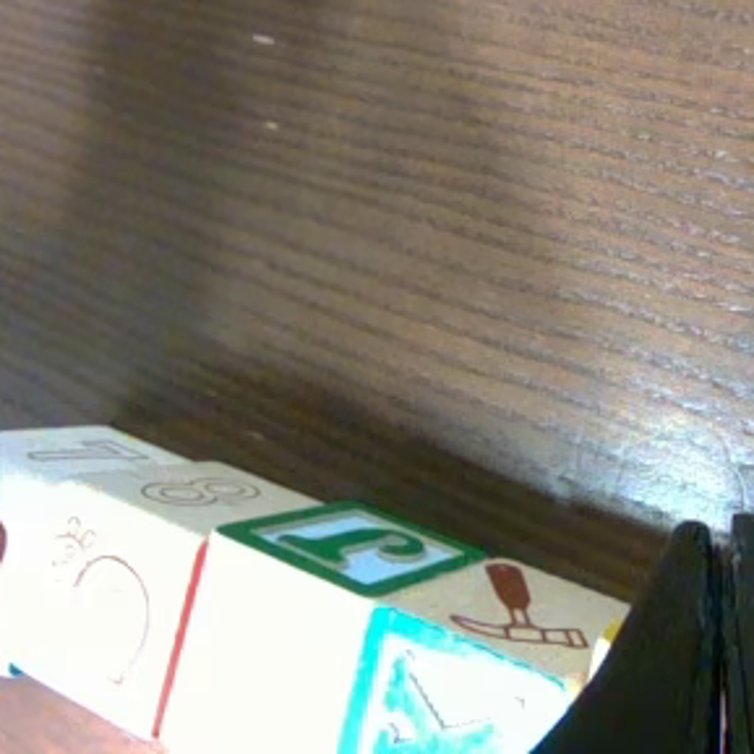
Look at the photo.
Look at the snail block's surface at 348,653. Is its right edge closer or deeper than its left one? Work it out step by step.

Normal (right, down, forward): (-0.63, -0.05, -0.77)
Result: closer

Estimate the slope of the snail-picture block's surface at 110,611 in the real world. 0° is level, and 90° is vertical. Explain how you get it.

Normal (right, down, forward): (-0.62, -0.05, -0.78)
Up: (-0.63, -0.01, -0.78)
Result: 2°

